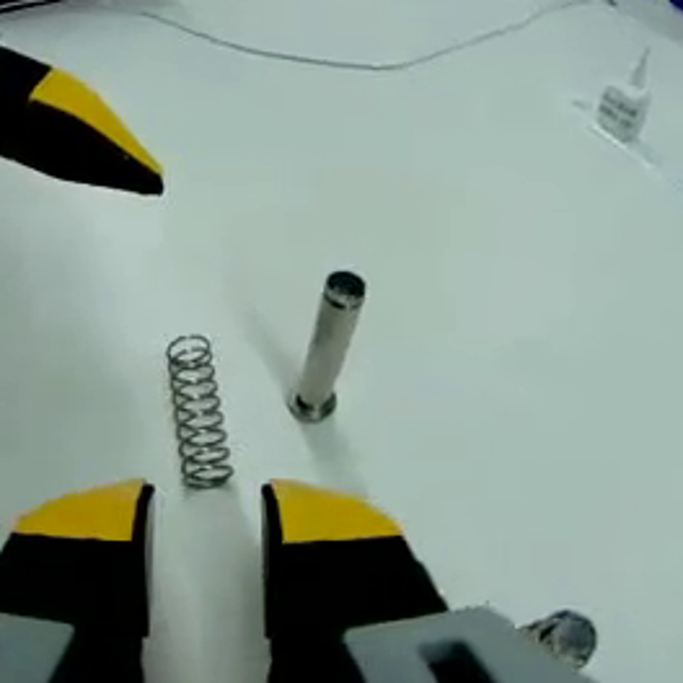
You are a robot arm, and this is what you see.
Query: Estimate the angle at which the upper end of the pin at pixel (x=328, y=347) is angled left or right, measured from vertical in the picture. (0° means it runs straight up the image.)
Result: right by 17 degrees
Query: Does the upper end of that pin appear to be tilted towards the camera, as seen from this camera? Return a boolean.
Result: true
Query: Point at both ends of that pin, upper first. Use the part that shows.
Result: (x=350, y=272) and (x=305, y=421)
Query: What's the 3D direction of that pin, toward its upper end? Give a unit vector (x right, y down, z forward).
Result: [0.19, -0.61, -0.77]
